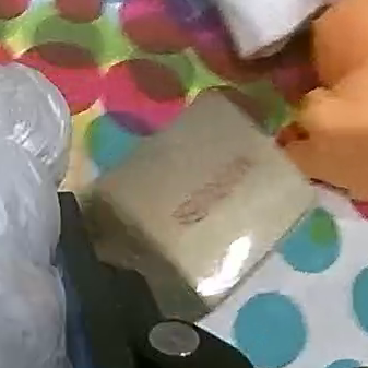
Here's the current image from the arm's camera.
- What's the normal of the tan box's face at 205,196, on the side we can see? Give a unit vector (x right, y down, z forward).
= (0.27, -0.36, -0.89)
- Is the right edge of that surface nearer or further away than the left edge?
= Further away
